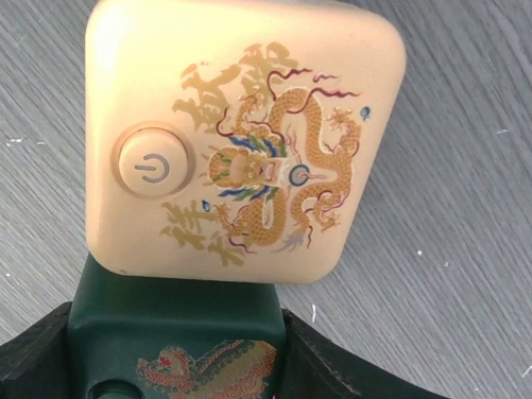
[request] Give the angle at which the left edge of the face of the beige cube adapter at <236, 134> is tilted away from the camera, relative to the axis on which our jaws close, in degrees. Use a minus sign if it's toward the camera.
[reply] 0
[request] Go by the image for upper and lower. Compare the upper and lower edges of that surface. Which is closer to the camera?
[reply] the upper edge
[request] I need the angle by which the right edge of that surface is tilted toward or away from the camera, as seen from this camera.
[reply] 6° away from the camera
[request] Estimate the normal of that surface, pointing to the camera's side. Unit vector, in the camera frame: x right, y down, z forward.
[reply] [0.15, 0.40, -0.90]
